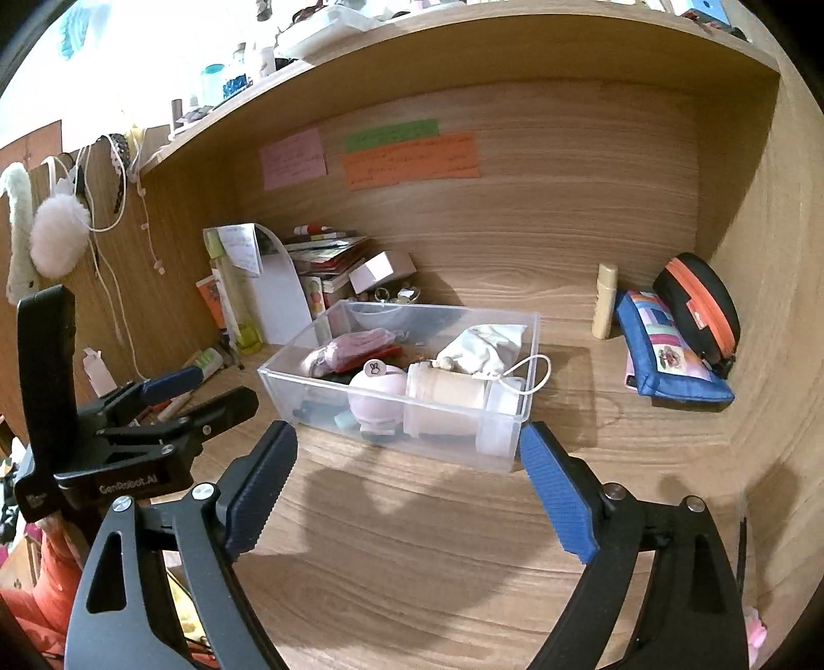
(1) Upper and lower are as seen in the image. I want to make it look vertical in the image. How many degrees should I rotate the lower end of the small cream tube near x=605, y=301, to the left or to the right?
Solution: Turn it 7° to the right
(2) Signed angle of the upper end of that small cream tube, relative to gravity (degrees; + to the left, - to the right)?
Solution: 0
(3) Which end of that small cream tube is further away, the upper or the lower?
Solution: The lower end
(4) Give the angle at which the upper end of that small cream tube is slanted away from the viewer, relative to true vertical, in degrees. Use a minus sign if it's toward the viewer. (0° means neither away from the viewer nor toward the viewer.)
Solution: -1
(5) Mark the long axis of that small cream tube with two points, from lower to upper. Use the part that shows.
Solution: x=599, y=339 and x=609, y=263
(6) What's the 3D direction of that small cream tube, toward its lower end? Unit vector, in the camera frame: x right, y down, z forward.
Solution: [0.15, 0.85, 0.50]
